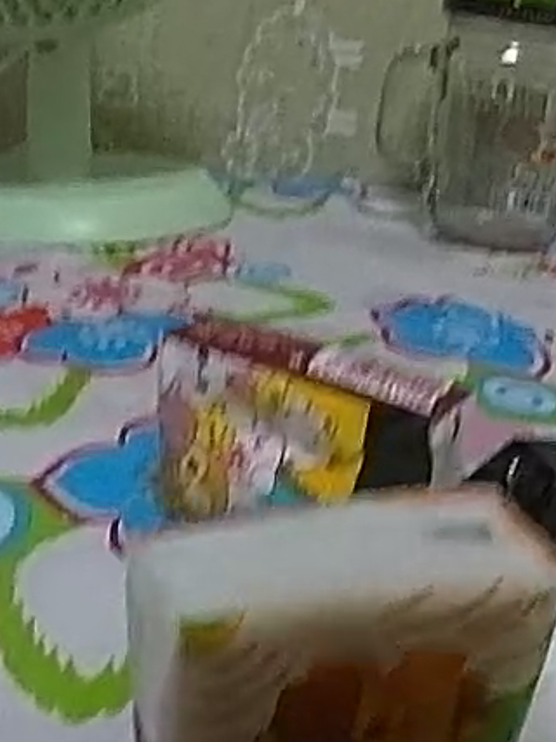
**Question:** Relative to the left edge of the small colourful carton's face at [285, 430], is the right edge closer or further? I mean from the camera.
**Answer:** Closer

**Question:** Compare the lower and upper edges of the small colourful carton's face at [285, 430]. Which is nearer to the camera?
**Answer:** Upper

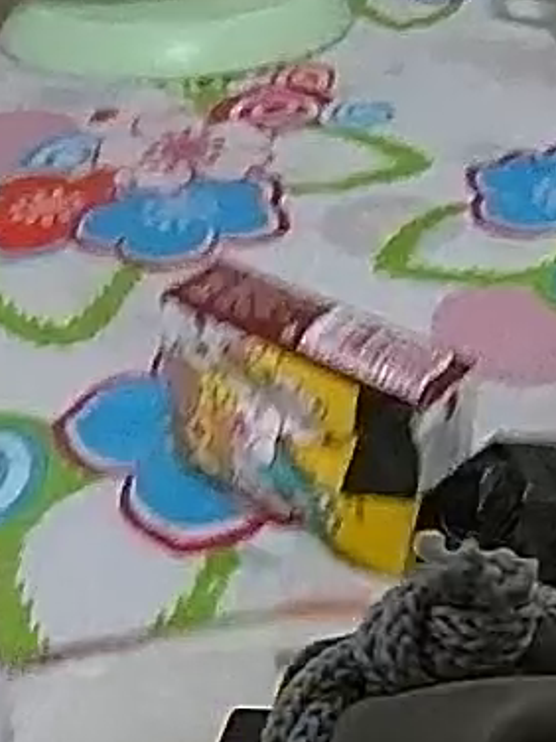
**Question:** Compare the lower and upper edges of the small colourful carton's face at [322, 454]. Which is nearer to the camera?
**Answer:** Upper

